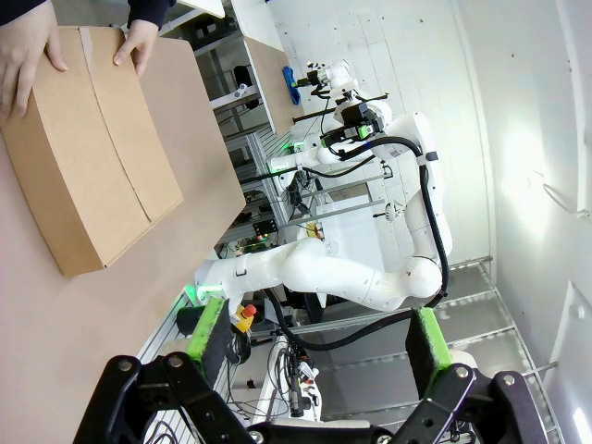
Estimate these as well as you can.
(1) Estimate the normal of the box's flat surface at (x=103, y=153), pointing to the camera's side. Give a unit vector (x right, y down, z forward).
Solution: x=0.93, y=-0.22, z=-0.28
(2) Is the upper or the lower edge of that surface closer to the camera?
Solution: Lower
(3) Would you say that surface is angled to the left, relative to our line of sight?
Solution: No
